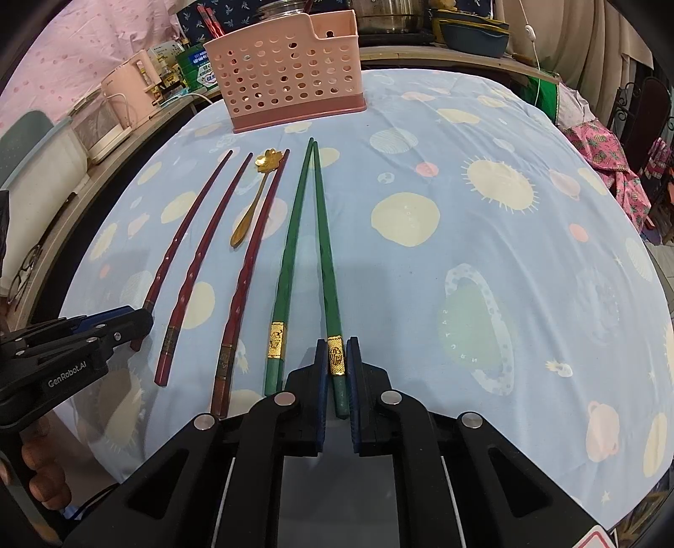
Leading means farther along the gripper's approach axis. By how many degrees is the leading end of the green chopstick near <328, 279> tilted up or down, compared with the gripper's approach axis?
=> 41° up
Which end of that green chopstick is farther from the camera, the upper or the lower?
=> The upper end
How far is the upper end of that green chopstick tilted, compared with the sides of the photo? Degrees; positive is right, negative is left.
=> -6
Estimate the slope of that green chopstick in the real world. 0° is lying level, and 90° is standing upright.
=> 2°
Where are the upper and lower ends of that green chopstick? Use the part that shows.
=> <315, 140> and <343, 418>
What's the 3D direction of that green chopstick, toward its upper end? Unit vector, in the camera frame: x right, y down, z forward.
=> (-0.10, -0.80, 0.59)
